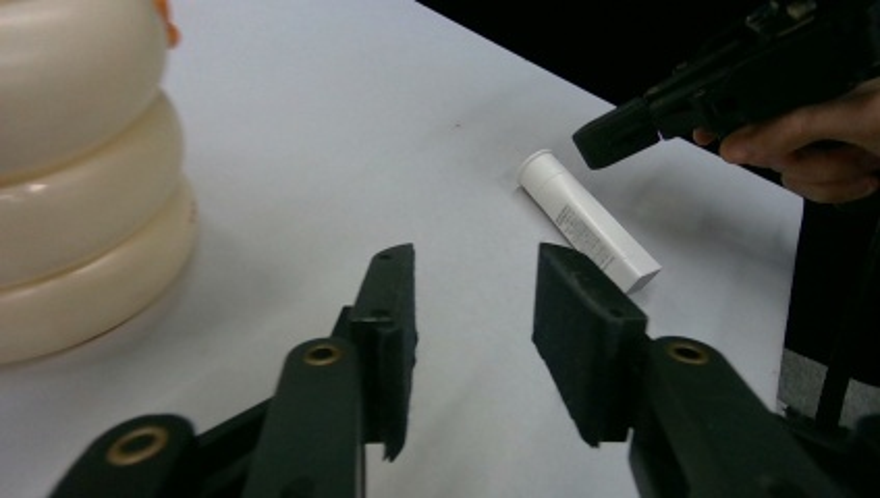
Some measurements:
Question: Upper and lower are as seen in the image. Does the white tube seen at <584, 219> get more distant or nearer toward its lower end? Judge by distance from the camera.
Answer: Nearer.

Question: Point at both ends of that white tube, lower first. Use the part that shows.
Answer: <645, 281> and <525, 161>

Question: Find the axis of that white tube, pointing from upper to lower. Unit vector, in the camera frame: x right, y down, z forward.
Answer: [0.52, 0.71, -0.48]

